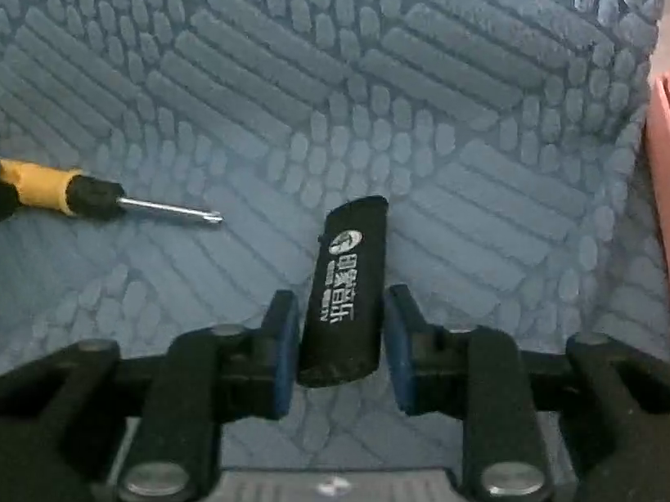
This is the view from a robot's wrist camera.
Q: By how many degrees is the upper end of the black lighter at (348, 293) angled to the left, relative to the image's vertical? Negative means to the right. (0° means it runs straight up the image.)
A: -9
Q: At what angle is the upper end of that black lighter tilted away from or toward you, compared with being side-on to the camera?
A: 45 deg away
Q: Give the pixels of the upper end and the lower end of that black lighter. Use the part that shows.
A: (364, 193) and (332, 392)
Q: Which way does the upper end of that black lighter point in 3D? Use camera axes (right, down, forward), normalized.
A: x=0.13, y=-0.67, z=0.73
